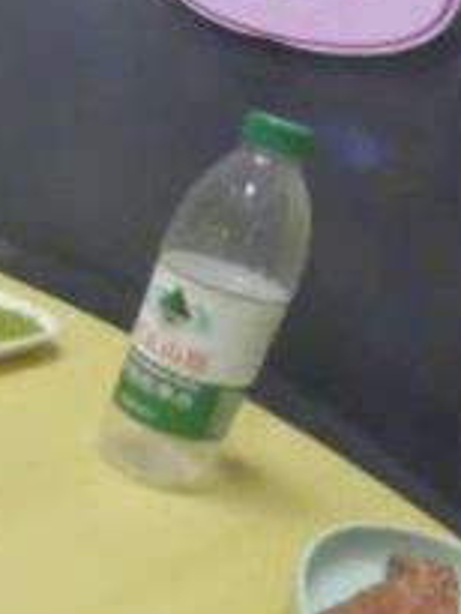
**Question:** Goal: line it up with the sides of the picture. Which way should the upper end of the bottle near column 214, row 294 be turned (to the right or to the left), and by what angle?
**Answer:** turn it left by 20 degrees

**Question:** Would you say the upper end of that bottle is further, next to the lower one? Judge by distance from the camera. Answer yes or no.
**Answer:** no

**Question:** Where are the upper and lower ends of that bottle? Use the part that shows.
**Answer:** column 277, row 117 and column 145, row 478

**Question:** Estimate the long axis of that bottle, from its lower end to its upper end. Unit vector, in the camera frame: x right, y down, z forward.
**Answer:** x=0.32, y=-0.93, z=-0.19

